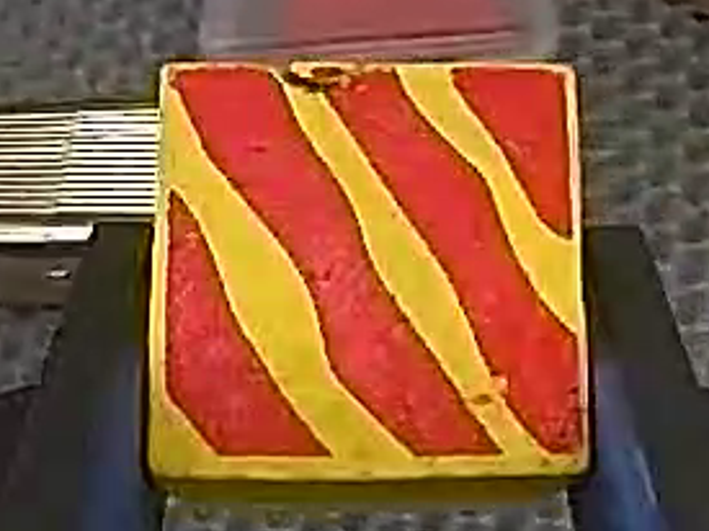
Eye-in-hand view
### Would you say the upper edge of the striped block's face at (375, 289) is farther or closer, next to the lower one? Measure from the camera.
farther

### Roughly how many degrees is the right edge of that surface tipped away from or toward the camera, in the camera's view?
3° away from the camera

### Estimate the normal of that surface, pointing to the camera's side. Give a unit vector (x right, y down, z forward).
x=0.03, y=-0.30, z=-0.95

